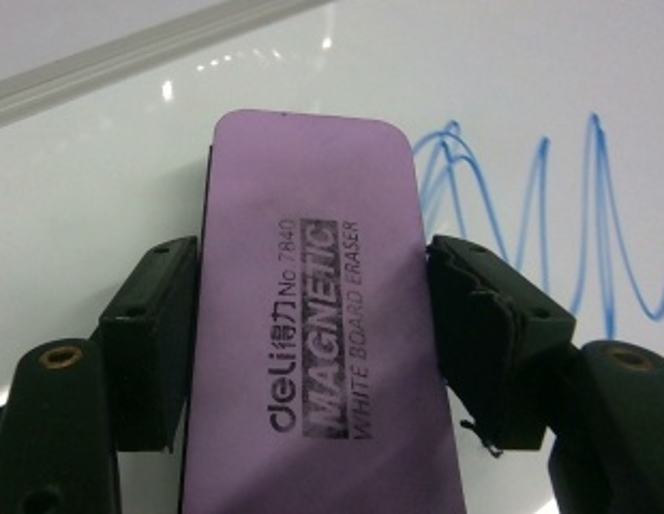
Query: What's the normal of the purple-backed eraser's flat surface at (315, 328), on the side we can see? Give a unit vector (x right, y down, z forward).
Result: (0.18, -0.42, -0.89)
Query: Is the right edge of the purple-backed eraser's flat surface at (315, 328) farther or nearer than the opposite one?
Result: farther
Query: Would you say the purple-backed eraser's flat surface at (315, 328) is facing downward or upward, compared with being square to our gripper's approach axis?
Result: upward
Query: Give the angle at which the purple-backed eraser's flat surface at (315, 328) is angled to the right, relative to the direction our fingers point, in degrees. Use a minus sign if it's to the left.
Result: 4
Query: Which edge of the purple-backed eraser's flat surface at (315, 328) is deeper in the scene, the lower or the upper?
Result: the upper edge
